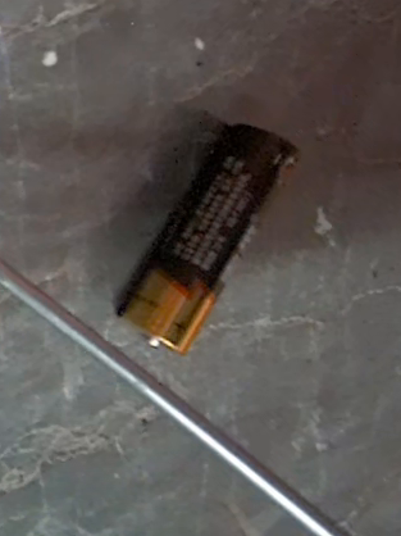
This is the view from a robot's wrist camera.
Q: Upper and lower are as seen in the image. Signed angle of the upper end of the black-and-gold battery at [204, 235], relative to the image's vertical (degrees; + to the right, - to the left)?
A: 29
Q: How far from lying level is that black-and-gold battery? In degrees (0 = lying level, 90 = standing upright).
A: 0°
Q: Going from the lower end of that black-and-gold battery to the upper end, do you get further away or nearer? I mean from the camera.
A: Further away
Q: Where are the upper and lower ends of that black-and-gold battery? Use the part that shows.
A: [263, 129] and [146, 339]
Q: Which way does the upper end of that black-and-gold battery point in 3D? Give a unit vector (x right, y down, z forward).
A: [0.46, -0.88, 0.13]
